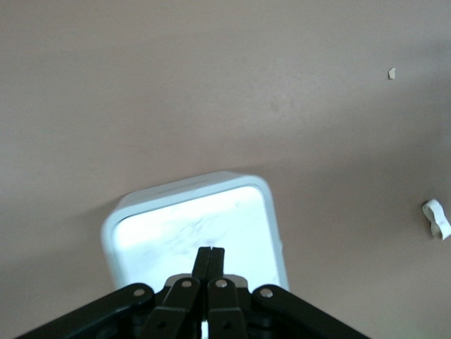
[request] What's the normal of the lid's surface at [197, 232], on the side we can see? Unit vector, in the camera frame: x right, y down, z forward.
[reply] (0.24, 0.10, -0.97)
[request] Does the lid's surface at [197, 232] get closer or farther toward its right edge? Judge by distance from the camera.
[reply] farther
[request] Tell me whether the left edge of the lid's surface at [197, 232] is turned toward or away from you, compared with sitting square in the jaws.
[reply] toward
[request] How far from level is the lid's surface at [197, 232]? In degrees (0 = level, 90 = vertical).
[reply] 2 degrees
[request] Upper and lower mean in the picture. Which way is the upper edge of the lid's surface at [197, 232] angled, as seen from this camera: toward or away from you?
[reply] toward
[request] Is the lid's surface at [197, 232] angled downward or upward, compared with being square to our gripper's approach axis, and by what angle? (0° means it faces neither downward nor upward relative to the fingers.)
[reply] 2 degrees down
